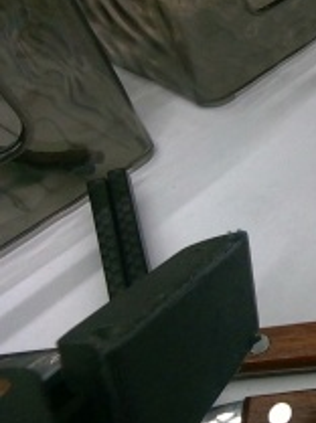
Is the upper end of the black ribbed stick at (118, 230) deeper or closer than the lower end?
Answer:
Deeper
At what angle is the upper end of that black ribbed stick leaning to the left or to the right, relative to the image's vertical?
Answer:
To the left by 11 deg
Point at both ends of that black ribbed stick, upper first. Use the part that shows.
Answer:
(106, 169) and (129, 291)
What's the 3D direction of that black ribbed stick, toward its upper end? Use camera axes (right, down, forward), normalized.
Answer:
x=-0.15, y=-0.69, z=0.71
